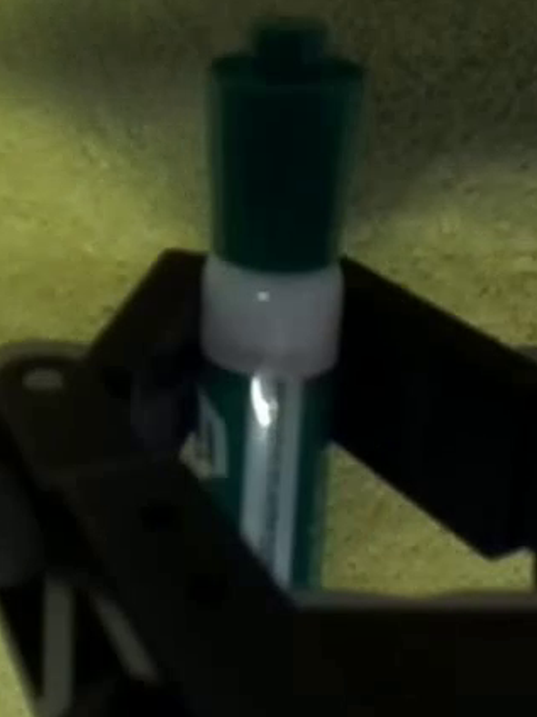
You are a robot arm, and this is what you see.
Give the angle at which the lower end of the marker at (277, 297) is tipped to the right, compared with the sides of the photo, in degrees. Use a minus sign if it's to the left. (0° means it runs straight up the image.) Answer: -3
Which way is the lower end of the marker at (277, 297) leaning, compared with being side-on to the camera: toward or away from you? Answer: away
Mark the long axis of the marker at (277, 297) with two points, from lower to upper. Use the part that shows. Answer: (264, 587) and (289, 20)
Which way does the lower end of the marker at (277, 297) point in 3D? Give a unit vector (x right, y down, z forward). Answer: (-0.06, 0.93, 0.36)
